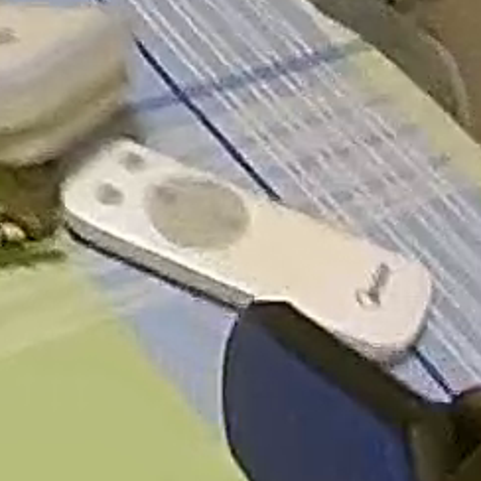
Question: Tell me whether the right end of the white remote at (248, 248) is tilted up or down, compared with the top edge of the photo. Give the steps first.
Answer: Ends: right (430, 318); left (65, 177)
Result: Down

